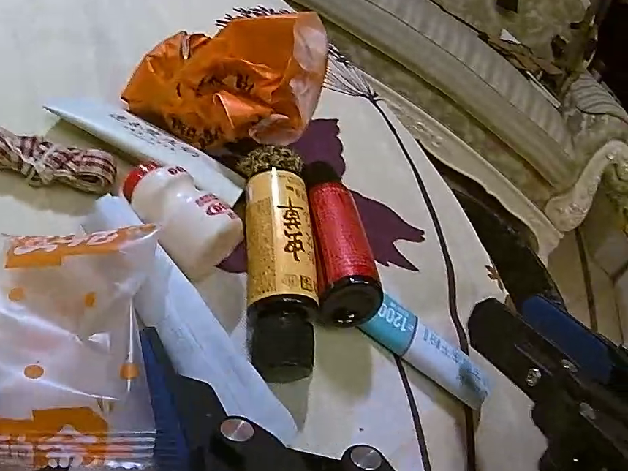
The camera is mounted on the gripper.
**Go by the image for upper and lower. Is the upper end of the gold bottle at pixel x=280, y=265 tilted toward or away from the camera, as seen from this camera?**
away

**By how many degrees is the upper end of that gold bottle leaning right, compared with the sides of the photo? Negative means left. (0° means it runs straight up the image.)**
-3

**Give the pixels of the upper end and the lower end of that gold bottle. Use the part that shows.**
x=269, y=148 and x=281, y=382

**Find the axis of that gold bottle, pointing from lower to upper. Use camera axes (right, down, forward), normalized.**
x=-0.11, y=-0.87, z=0.48

